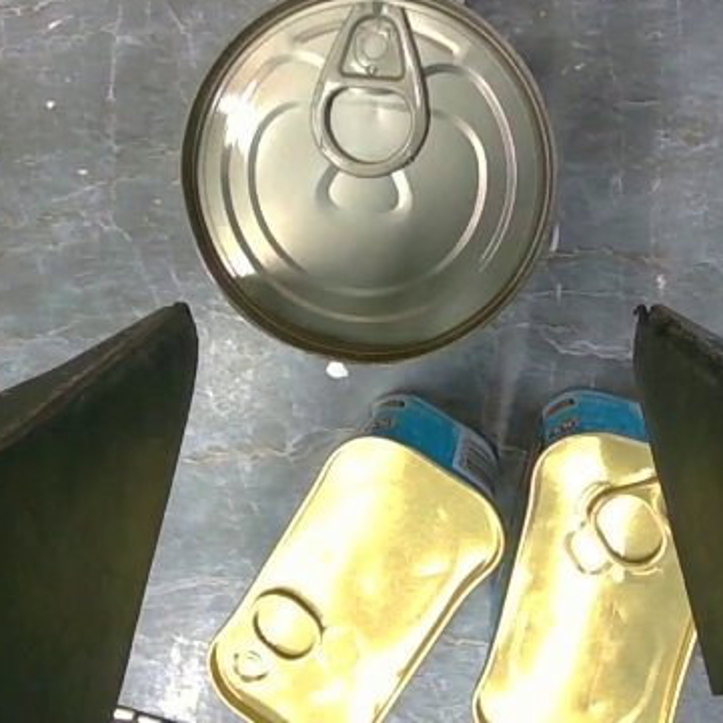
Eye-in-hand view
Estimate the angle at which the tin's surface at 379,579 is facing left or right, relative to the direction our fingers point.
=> left by 13°
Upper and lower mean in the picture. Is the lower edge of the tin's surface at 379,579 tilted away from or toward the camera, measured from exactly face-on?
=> away
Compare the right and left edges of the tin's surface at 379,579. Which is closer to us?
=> right
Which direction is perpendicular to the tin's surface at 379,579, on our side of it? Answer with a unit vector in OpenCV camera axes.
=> x=-0.23, y=0.27, z=-0.94
